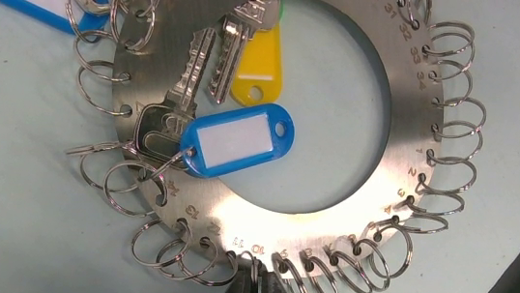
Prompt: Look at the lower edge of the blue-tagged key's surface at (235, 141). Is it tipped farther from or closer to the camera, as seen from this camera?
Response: closer

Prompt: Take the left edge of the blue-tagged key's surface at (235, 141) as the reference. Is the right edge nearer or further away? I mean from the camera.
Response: further away

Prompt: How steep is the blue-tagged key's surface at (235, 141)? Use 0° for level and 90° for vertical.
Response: 1°

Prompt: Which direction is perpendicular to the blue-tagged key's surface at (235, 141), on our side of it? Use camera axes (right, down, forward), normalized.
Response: x=0.26, y=-0.21, z=-0.94

